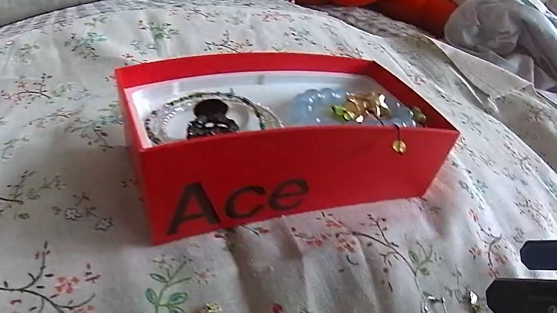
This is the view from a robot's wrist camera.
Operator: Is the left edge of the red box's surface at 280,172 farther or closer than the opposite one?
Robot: Closer
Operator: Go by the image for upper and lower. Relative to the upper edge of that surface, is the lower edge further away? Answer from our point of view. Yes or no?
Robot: Yes
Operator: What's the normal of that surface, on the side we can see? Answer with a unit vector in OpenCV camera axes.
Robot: [0.40, 0.59, -0.70]
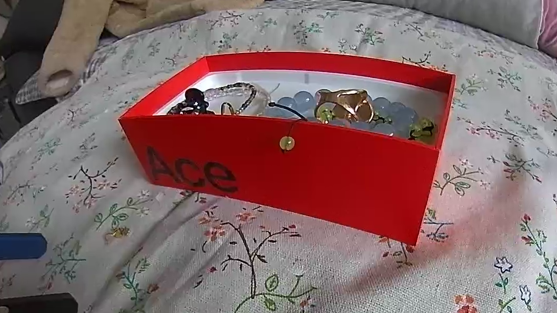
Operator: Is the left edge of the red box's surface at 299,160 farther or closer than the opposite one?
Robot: Farther
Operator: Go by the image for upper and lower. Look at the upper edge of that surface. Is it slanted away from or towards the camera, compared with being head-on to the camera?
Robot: Towards the camera
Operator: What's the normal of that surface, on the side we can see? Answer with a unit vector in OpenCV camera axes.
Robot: [-0.45, 0.57, -0.68]
